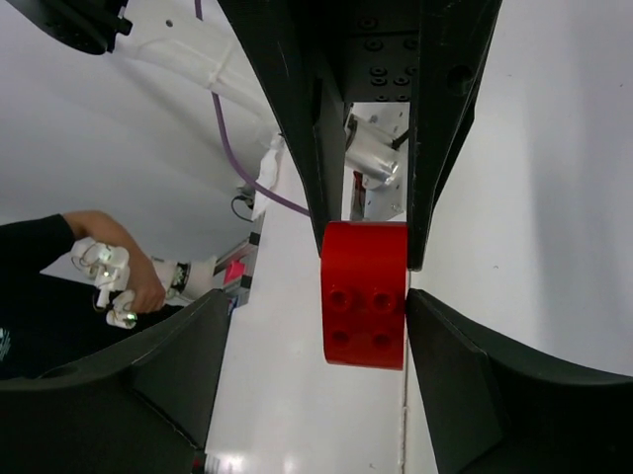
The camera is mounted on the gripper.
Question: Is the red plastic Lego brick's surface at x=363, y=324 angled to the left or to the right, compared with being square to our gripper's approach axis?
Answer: Left.

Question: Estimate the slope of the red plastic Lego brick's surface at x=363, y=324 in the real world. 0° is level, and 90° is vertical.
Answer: 58 degrees.

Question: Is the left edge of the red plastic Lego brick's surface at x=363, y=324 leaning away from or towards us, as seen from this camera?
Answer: Away.

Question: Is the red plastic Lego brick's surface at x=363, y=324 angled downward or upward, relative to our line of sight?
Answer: Down.

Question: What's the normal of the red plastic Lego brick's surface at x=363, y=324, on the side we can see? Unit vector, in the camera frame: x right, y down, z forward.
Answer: [-0.24, 0.29, -0.93]

